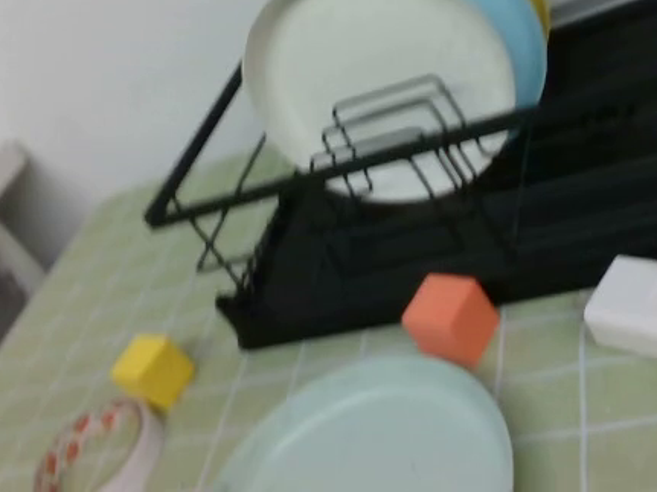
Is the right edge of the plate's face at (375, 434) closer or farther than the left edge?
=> closer
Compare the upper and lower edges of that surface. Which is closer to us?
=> lower
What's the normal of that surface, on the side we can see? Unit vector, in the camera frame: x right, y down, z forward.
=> (-0.50, -0.65, -0.57)
